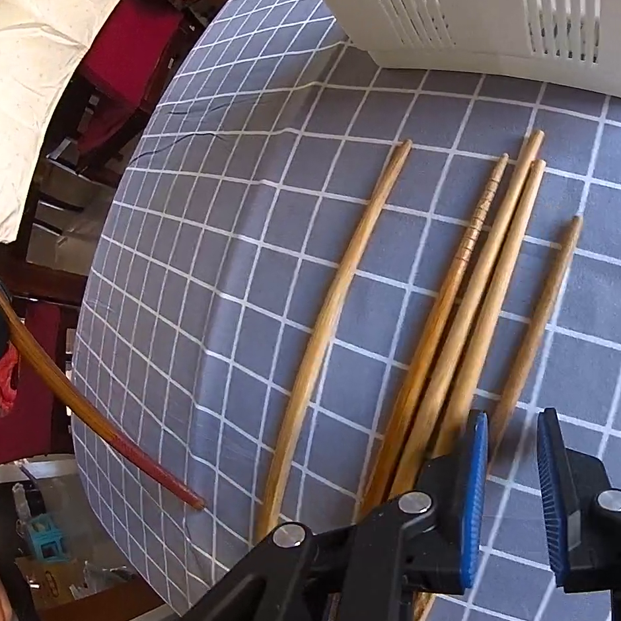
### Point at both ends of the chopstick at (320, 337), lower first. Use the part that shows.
(263, 544) and (409, 140)

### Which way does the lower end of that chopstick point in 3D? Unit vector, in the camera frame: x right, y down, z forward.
(-0.36, 0.92, 0.13)

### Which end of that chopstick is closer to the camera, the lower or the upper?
Upper

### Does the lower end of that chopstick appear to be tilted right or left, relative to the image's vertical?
Left

